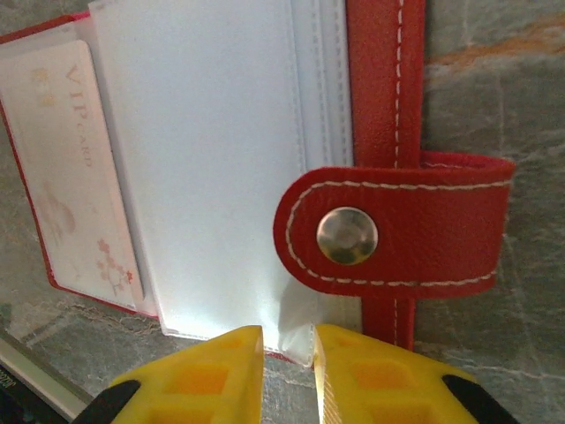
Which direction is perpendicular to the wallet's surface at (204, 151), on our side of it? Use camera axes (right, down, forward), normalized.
x=-0.46, y=0.30, z=-0.84

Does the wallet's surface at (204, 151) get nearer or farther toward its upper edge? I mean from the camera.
nearer

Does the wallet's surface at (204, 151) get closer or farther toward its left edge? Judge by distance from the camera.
farther

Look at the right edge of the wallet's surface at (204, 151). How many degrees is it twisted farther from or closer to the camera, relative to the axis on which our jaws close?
closer by 26°

